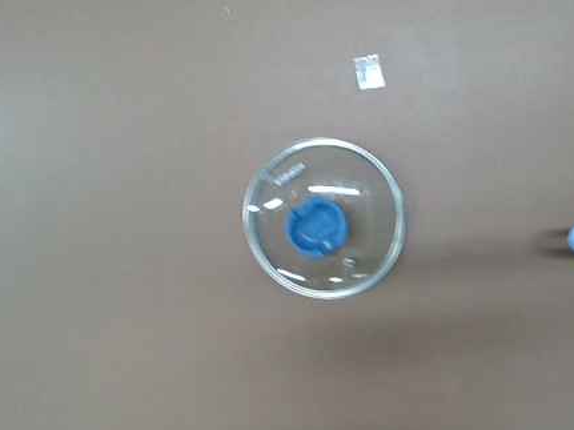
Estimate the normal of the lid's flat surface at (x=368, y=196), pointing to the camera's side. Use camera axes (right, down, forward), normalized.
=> (-0.25, 0.14, -0.96)
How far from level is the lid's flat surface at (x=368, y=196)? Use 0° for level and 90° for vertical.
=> 0°
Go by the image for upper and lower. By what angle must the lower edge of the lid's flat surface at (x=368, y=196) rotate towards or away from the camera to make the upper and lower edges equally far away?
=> turn it towards the camera by 6°
